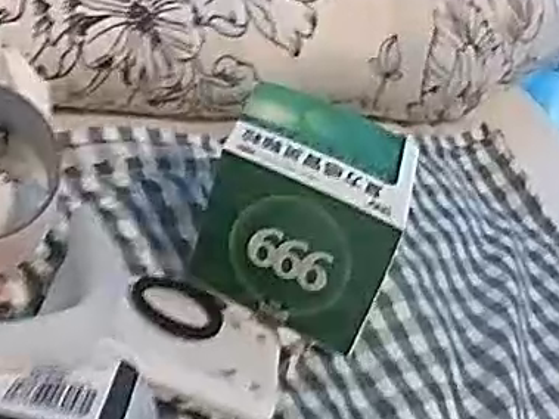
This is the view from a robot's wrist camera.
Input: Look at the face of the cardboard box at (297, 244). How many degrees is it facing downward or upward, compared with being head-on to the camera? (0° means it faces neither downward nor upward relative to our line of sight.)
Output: downward by 31°
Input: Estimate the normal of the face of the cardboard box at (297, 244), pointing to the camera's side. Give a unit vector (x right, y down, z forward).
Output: [-0.20, 0.47, -0.86]
